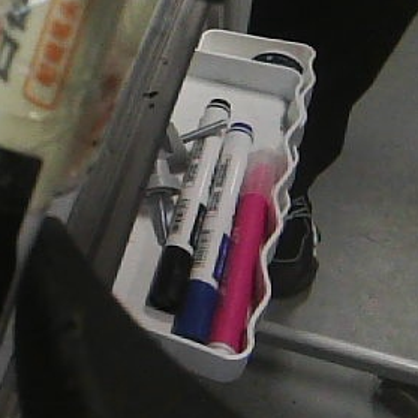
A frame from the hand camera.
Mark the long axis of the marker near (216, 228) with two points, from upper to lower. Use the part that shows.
(242, 122) and (190, 338)
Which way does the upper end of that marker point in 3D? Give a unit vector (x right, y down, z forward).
x=0.21, y=-0.76, z=0.61
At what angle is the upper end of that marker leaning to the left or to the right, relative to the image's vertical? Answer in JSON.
{"direction": "right", "degrees": 14}
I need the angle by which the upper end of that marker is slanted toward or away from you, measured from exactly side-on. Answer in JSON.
{"direction": "away", "degrees": 37}
